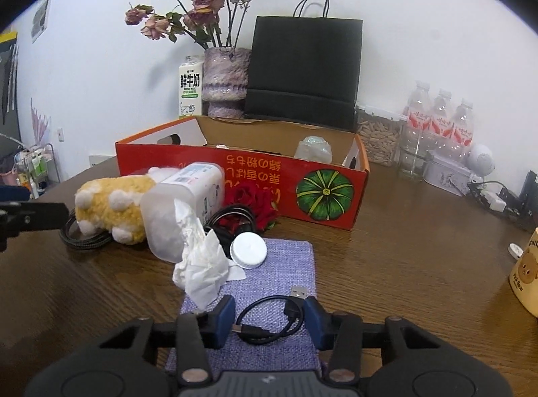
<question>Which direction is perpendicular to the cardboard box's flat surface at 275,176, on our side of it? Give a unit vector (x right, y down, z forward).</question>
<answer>x=-0.27, y=0.45, z=-0.85</answer>
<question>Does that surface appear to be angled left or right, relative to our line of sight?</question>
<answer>Left</answer>
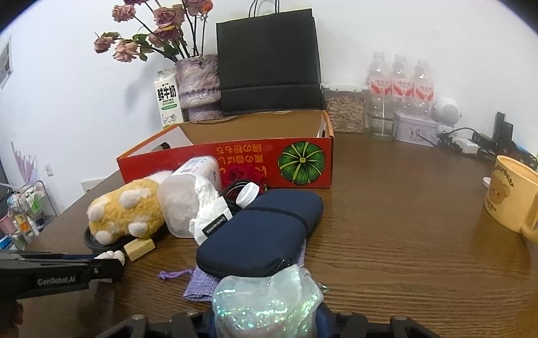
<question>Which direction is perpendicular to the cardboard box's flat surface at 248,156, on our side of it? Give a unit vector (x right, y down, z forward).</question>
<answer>x=-0.15, y=0.41, z=-0.90</answer>
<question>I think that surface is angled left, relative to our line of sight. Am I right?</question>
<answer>Yes</answer>
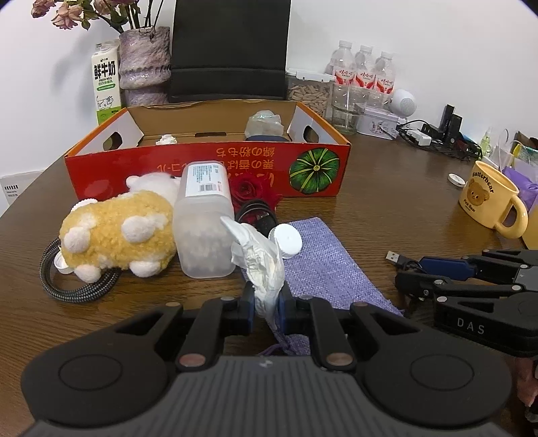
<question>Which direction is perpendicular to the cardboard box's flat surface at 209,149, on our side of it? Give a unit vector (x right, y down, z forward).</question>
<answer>x=0.15, y=0.66, z=-0.73</answer>
